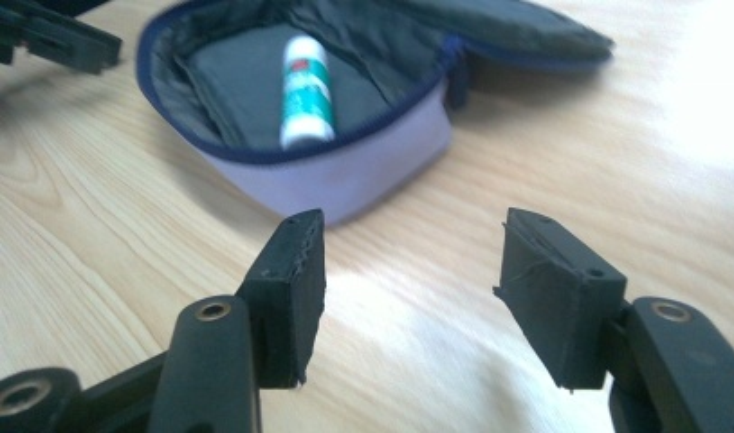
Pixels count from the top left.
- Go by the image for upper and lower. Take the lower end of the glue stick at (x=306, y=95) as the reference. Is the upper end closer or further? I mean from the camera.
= Further.
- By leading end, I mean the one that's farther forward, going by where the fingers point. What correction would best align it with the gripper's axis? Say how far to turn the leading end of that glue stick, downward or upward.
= Turn it down by 32°.
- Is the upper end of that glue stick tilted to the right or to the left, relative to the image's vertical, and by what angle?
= Left by 3°.
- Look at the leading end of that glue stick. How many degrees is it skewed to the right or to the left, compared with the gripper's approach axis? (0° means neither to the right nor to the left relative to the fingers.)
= Left by 10°.
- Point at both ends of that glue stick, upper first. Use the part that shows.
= (x=303, y=36) and (x=310, y=149)
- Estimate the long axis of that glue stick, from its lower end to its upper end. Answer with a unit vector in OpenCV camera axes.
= x=-0.13, y=-0.76, z=0.64
